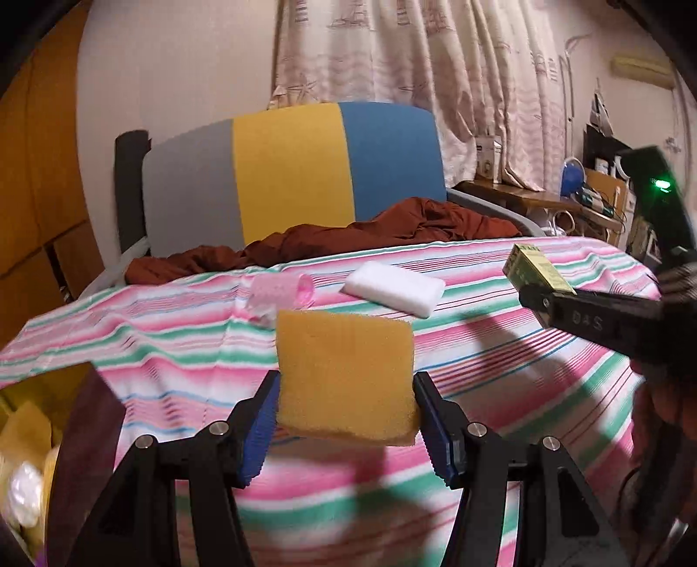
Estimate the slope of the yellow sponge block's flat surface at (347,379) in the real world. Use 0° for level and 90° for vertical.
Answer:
24 degrees
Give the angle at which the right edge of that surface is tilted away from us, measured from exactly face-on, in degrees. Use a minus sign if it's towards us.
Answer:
-3
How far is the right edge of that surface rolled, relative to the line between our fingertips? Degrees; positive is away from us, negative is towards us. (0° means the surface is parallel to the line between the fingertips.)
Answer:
-4
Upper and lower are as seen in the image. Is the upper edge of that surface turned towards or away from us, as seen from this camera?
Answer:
away
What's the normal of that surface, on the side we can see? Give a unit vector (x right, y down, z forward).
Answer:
[-0.04, -0.60, -0.80]
